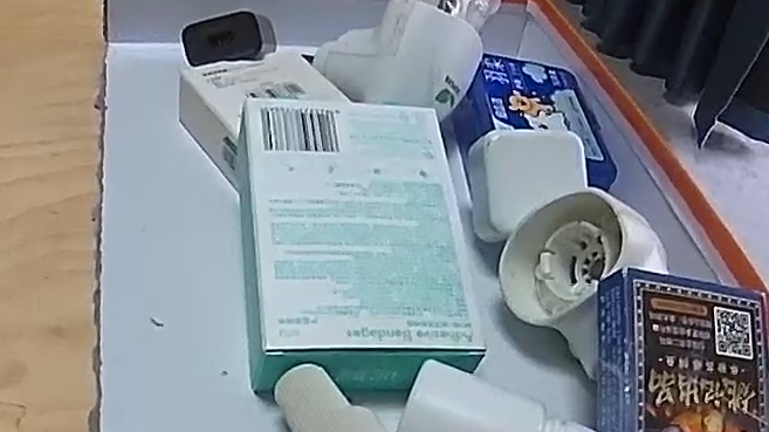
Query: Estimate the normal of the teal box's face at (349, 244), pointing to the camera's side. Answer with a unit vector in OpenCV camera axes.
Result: x=0.20, y=-0.57, z=-0.80
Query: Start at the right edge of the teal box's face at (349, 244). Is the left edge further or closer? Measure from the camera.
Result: closer
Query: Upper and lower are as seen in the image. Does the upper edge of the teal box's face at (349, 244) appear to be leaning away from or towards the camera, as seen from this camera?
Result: away
